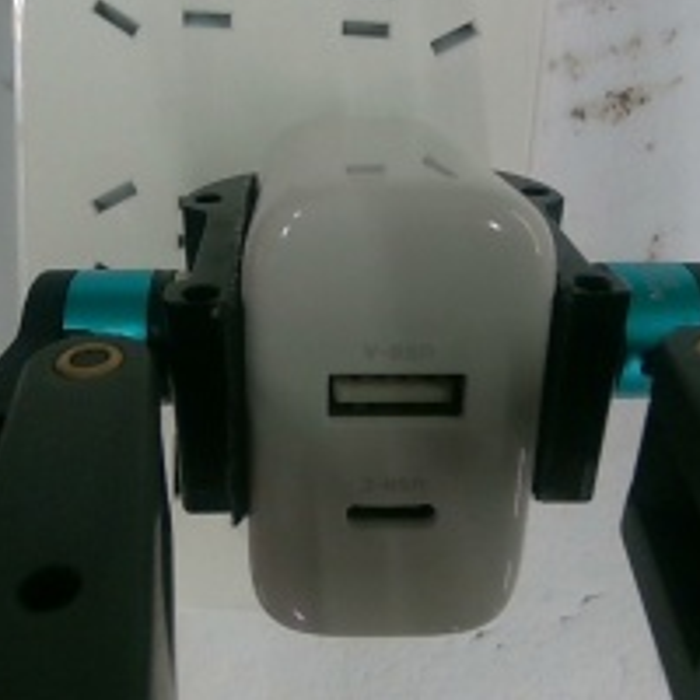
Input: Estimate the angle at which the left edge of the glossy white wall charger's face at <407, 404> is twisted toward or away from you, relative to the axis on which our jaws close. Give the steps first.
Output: Normal (right, down, forward): [0.06, 0.38, -0.92]
Line between the fingertips: [1.00, 0.00, 0.07]
Result: 0 degrees
